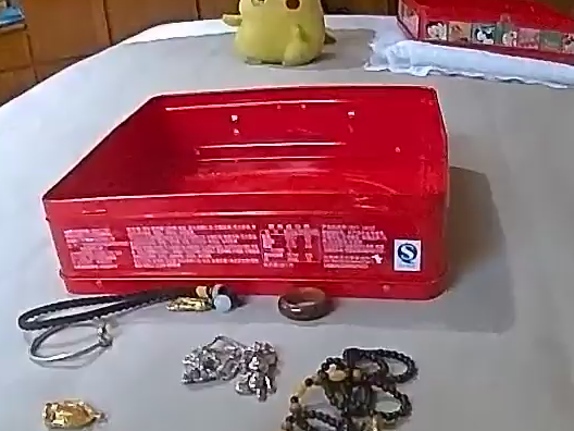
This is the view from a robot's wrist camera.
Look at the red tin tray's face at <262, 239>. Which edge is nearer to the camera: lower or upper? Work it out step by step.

Normal (right, down, forward): [-0.17, 0.42, -0.89]
Result: the upper edge

